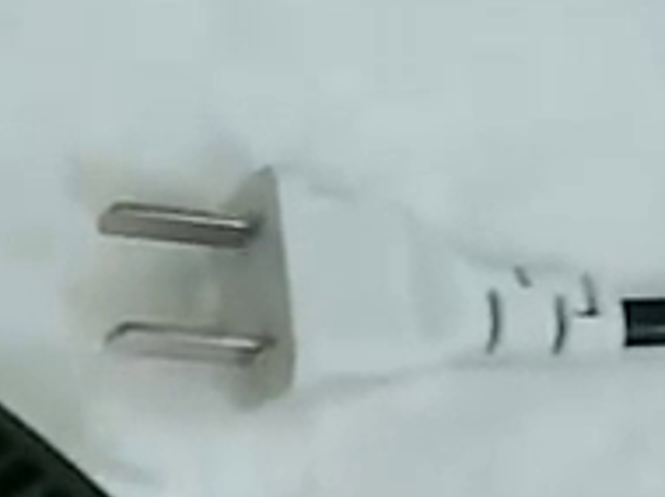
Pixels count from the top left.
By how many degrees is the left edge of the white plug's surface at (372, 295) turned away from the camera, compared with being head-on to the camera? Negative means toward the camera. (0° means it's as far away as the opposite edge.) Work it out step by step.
Normal (right, down, forward): x=0.32, y=-0.27, z=-0.91
Result: -21

